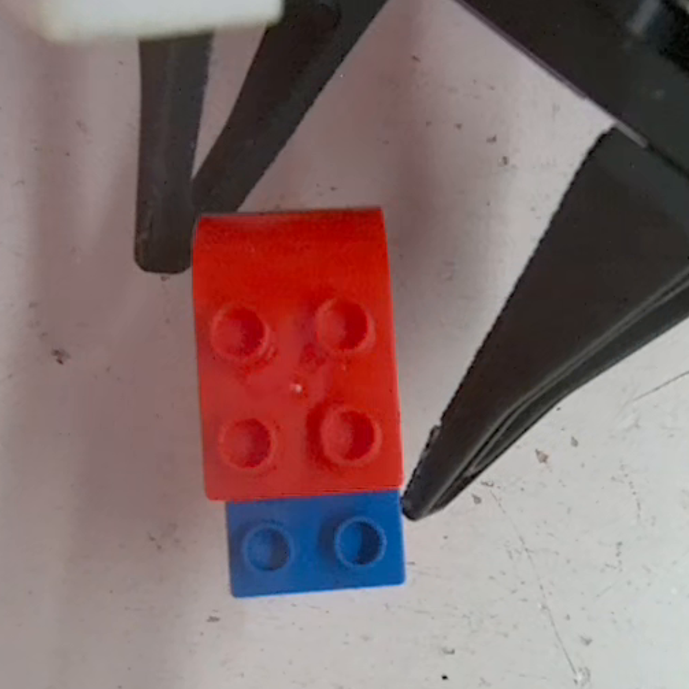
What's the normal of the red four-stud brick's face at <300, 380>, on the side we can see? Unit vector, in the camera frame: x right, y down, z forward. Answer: (-0.02, -0.14, -0.99)
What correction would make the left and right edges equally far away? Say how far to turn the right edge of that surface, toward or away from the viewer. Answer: Turn it 4 degrees away from the viewer.
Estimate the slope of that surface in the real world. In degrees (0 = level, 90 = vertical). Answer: 3 degrees.
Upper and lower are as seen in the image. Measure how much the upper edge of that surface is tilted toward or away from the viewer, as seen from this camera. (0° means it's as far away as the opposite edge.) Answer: 6 degrees away.
